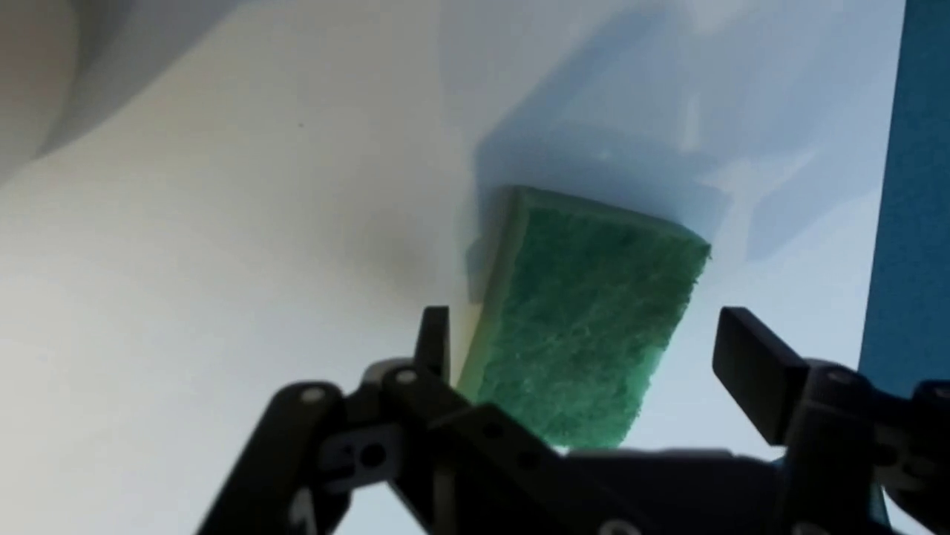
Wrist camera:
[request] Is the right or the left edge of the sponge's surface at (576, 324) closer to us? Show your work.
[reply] Normal (right, down, forward): x=0.15, y=0.38, z=-0.91
Result: the left edge
